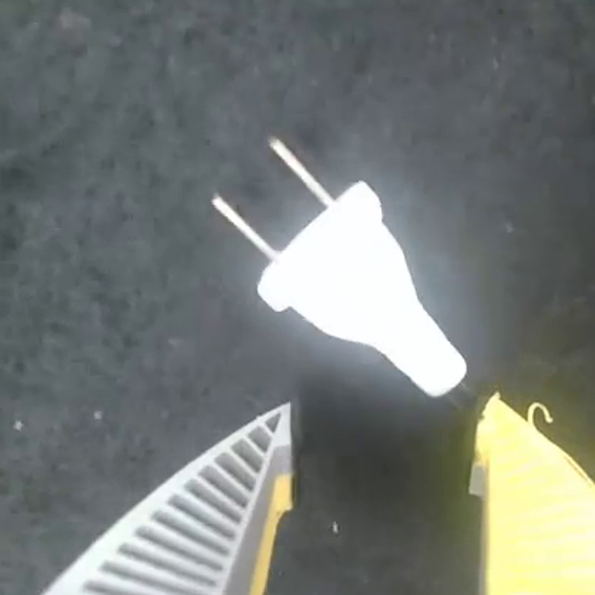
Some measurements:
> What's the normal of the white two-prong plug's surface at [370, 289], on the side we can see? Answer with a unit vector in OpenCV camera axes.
x=-0.06, y=0.30, z=-0.95
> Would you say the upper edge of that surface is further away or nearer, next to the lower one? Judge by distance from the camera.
Nearer
